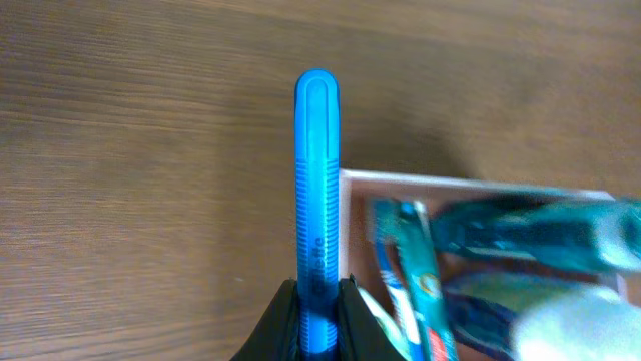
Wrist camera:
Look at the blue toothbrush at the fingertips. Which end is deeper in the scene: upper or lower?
Lower
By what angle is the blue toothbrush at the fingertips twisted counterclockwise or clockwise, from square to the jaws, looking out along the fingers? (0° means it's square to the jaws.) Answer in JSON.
{"direction": "counterclockwise", "degrees": 1}
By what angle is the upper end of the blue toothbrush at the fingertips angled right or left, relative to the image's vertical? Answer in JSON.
{"direction": "none", "degrees": 0}
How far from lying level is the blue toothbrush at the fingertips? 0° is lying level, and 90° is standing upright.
13°
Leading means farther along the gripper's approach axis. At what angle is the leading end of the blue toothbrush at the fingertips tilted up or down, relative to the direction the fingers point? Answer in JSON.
{"direction": "up", "degrees": 68}
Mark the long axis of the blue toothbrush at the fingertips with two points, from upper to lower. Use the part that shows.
317,69 and 317,359
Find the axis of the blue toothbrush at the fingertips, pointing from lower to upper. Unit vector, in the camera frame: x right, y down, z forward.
(0.00, -1.00, -0.07)
